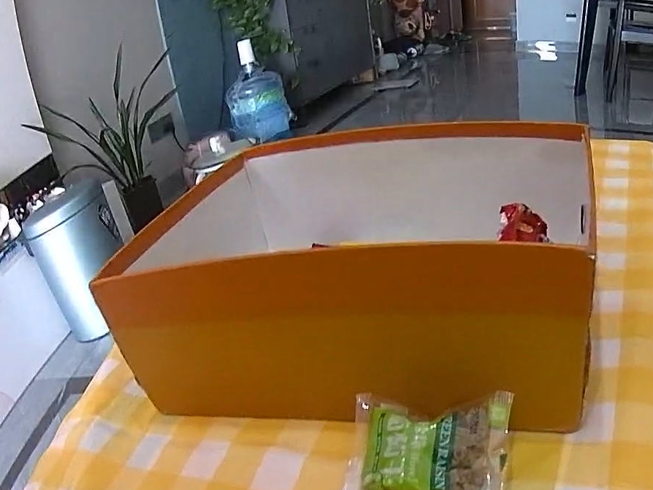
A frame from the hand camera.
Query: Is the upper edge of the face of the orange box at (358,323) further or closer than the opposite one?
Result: Closer
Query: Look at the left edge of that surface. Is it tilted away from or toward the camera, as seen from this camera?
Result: Away
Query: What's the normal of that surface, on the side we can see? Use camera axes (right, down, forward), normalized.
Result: [-0.35, 0.46, -0.81]
